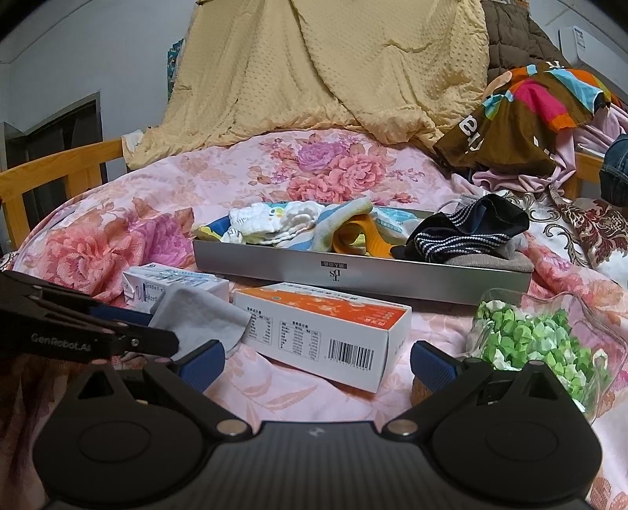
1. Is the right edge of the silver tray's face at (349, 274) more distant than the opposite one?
No.
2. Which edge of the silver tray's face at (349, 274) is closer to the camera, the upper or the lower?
Upper.
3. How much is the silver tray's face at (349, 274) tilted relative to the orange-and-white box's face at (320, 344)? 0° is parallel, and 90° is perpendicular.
27 degrees.
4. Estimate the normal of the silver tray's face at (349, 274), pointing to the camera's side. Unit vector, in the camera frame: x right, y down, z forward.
[-0.33, 0.43, -0.84]
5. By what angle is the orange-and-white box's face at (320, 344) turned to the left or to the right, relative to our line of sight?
28 degrees left.
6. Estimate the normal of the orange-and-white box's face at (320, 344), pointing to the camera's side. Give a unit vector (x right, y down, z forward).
[-0.48, -0.01, -0.88]
